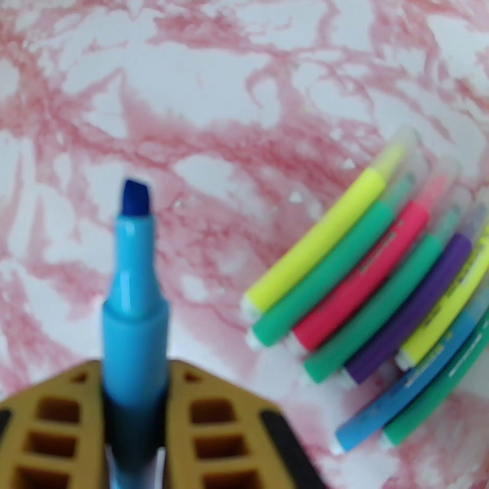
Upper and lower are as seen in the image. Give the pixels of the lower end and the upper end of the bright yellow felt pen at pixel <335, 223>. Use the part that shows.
<243, 311> and <413, 128>
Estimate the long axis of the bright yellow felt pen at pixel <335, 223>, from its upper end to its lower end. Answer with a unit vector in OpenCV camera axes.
(-0.74, 0.67, 0.01)
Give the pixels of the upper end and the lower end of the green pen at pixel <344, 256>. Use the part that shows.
<423, 157> and <249, 345>
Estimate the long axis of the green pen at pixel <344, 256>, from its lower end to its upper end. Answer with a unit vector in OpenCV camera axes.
(0.73, -0.68, -0.02)
